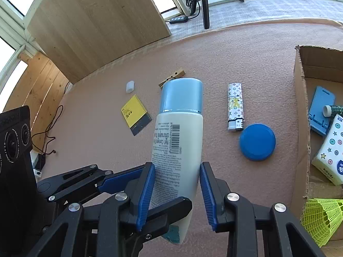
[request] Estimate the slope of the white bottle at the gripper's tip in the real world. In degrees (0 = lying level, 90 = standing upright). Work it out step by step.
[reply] Ends: lower (174,210); upper (180,77)
Axis, upper to lower (right, down, forward): [-0.05, 0.99, -0.14]
Up: [-0.46, -0.41, -0.79]
Result: 15°
